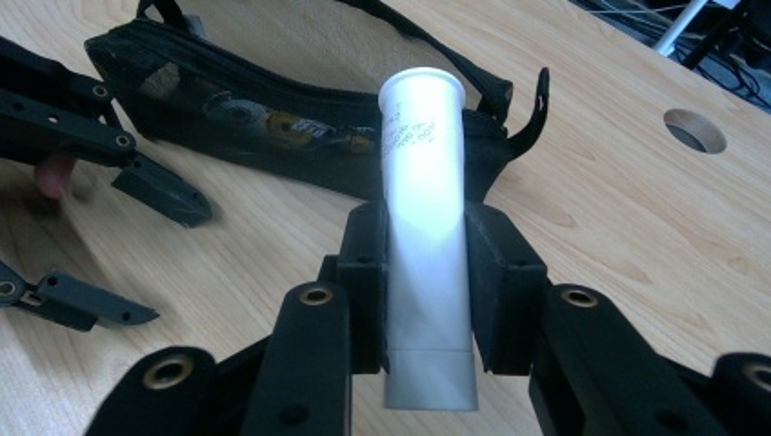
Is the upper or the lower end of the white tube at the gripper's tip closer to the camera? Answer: lower
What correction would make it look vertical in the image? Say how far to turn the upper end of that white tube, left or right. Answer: turn it right by 1 deg
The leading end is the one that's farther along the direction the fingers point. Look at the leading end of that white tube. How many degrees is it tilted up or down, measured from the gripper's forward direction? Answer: up by 50 deg
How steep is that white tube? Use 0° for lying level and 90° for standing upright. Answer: 12 deg
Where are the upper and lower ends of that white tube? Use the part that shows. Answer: (425, 68) and (429, 409)
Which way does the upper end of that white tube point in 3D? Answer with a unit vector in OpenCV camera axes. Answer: x=0.03, y=-0.93, z=0.37
